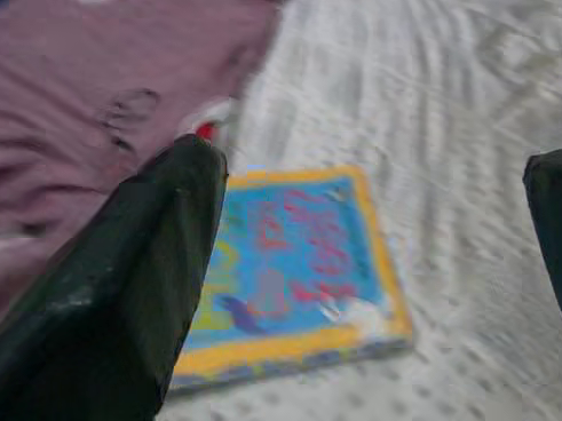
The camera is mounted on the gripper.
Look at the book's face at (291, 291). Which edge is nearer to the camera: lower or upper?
Lower.

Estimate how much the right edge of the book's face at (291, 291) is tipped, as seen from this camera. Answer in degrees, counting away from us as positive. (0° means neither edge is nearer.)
-1

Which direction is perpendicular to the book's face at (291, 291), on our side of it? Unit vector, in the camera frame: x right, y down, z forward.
(-0.03, -0.62, -0.78)

